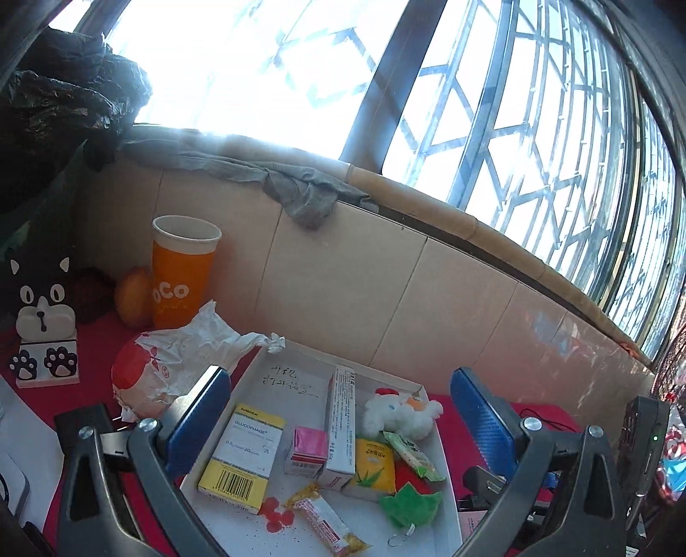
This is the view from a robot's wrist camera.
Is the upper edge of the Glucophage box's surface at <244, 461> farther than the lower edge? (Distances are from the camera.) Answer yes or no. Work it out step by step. Normal (right, down, forward): x=0.34, y=-0.89, z=-0.31
Result: yes
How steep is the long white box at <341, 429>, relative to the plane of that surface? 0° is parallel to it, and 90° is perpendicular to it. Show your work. Ends: lower <339, 490>; upper <343, 366>
Axis, upper to lower (right, down, forward): x=-0.02, y=0.32, z=-0.95
Other normal: x=0.34, y=-0.89, z=-0.31
Result: 0°
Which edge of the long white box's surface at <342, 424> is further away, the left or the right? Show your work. Normal (right, down, forward): x=0.38, y=-0.88, z=-0.30
Result: right
